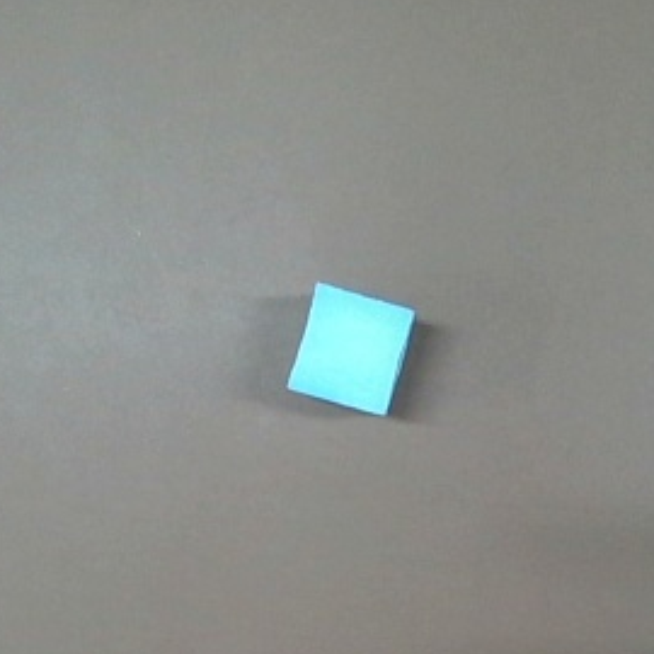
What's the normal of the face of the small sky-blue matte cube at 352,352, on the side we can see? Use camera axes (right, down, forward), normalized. (-0.10, -0.06, -0.99)
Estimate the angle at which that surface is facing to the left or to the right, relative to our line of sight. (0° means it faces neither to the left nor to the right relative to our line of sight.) 4° left
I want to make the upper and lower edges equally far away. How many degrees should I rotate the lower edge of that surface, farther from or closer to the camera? turn it 2° farther from the camera
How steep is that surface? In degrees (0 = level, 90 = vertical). 3°
